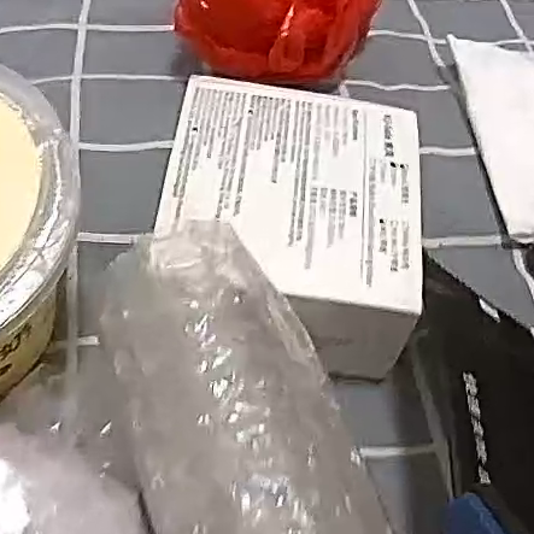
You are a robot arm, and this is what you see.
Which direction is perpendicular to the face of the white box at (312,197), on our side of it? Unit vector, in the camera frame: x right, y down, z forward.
(0.10, -0.52, -0.85)
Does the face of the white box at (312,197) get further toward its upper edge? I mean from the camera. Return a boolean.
true
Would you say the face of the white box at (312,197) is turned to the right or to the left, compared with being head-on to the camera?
right
